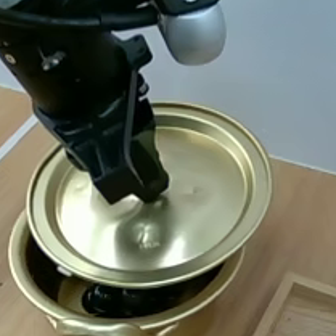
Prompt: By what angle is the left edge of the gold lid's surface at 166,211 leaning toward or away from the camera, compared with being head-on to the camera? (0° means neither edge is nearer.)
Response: 6 degrees away

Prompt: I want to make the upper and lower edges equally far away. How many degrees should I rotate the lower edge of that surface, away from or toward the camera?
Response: Turn it 41 degrees away from the camera

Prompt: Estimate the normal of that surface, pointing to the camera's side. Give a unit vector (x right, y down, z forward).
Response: x=-0.08, y=-0.70, z=-0.70

